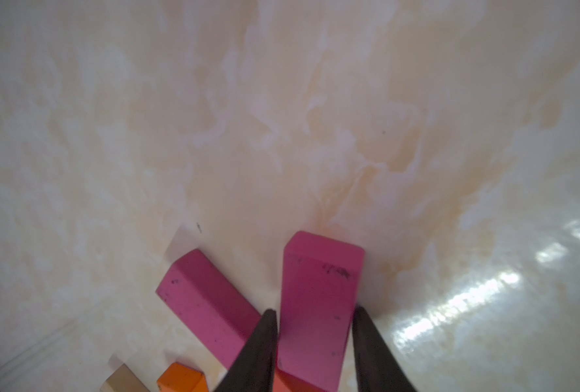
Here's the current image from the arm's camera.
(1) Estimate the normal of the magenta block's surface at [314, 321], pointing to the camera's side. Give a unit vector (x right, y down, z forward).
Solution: x=-0.39, y=0.30, z=-0.87
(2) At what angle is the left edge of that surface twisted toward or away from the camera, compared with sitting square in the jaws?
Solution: 18° away
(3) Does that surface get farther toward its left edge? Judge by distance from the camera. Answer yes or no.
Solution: Yes
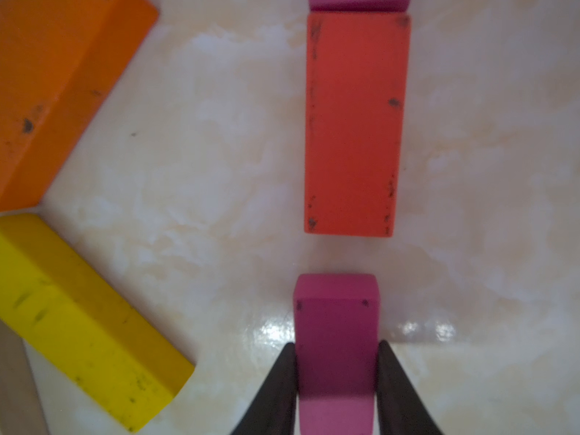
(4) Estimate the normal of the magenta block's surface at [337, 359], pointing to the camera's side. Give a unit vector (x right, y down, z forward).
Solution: x=-0.17, y=0.18, z=-0.97
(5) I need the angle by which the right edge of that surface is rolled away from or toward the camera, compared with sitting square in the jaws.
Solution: 0°
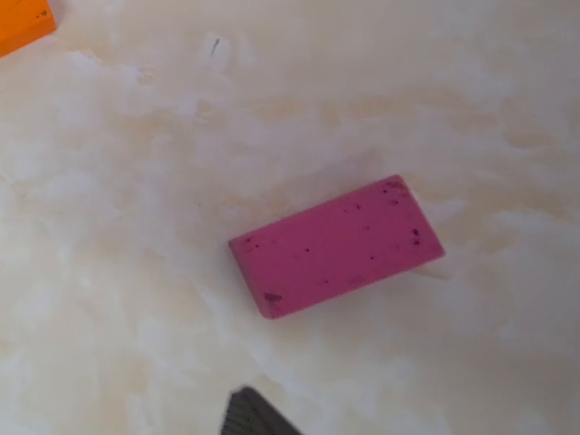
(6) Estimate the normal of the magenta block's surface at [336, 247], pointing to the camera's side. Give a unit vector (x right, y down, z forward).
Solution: x=0.27, y=-0.12, z=-0.95
